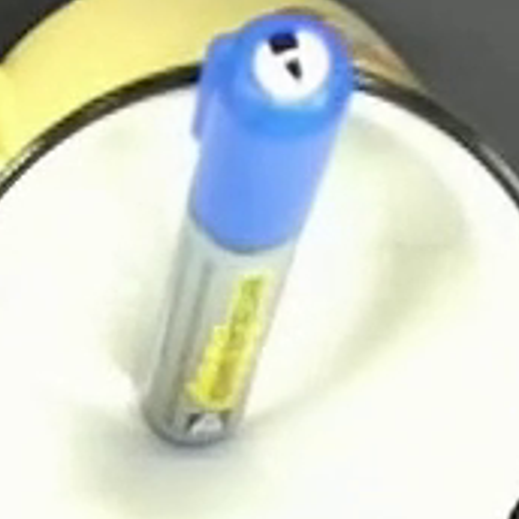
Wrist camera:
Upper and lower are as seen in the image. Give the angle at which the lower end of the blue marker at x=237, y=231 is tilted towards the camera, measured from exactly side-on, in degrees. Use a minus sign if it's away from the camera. -54
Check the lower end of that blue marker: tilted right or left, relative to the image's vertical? Left
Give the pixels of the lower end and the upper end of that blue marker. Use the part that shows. x=183, y=444 and x=292, y=10
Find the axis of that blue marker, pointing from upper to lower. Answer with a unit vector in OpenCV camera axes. (-0.15, 0.57, 0.81)
